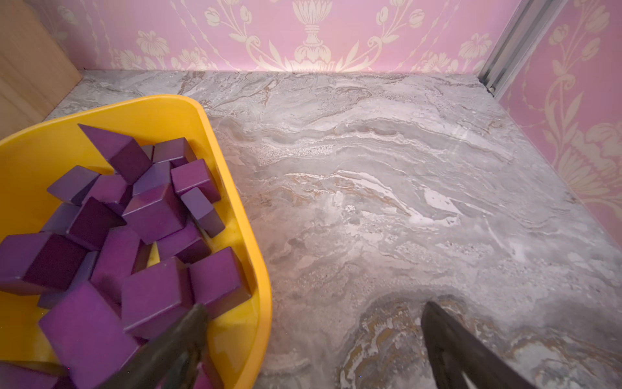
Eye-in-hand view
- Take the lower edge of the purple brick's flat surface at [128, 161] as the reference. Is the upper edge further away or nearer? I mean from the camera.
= nearer
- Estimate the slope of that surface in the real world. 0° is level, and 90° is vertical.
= 90 degrees
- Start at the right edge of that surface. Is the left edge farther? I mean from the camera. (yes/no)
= no
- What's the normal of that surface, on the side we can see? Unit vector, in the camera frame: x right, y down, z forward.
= x=0.96, y=0.23, z=-0.18
